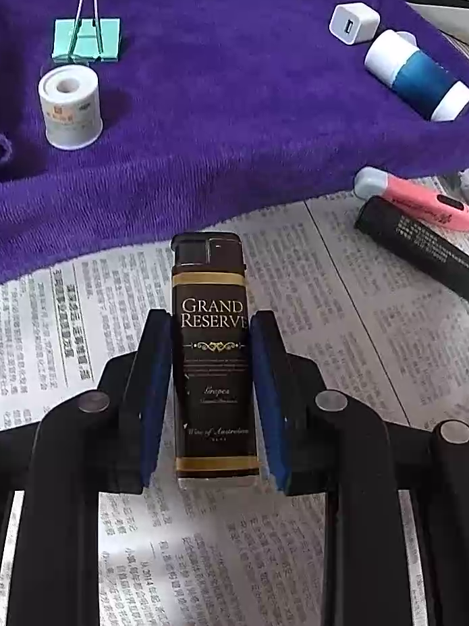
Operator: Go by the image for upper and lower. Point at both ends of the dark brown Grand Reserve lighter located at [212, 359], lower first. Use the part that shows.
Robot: [216, 486] and [207, 232]
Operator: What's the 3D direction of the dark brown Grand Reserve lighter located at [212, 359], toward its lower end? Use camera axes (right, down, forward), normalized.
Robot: [0.05, 0.96, -0.29]
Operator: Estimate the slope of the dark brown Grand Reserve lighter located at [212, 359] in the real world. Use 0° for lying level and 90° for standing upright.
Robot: 4 deg
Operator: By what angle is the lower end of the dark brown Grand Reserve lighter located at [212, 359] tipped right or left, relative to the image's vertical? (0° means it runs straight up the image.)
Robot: 2 deg right
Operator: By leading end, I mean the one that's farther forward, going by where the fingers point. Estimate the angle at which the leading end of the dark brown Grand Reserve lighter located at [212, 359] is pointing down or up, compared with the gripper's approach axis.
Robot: 44 deg up
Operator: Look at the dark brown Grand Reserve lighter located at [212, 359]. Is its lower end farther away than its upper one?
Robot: No
